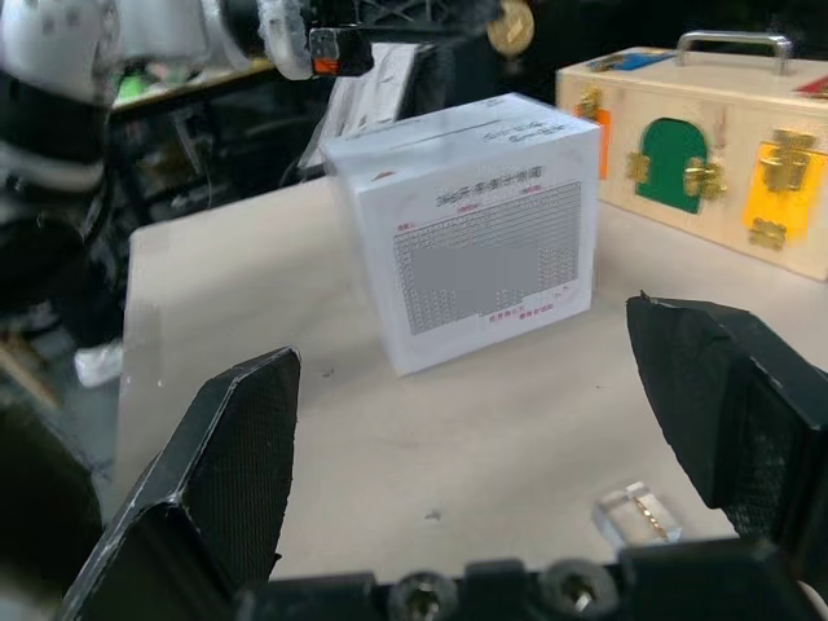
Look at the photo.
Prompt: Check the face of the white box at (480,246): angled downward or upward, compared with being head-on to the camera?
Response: downward

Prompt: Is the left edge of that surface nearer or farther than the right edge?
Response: nearer

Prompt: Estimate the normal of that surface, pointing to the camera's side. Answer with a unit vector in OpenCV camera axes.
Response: x=0.23, y=0.46, z=-0.86

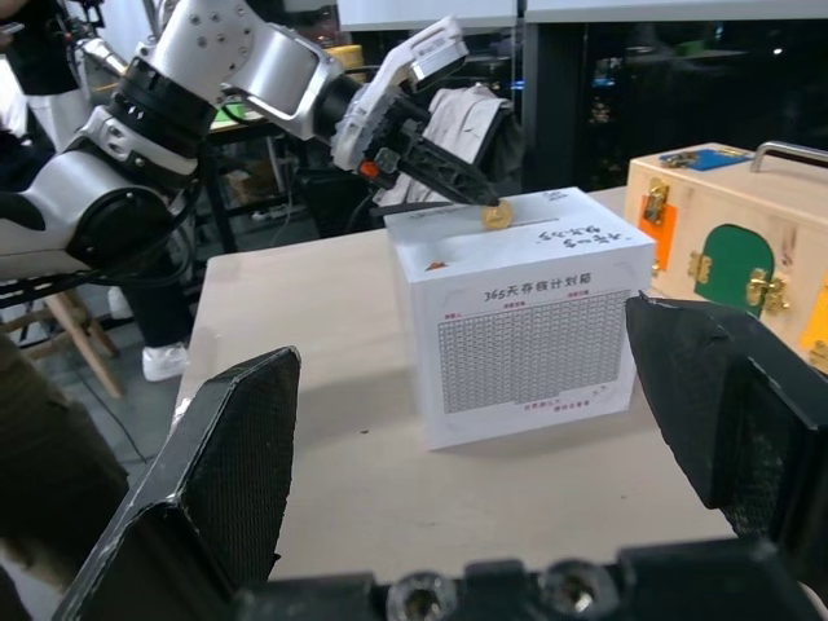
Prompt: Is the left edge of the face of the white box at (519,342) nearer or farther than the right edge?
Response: nearer

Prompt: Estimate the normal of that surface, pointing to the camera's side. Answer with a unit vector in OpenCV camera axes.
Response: x=0.08, y=0.46, z=-0.89

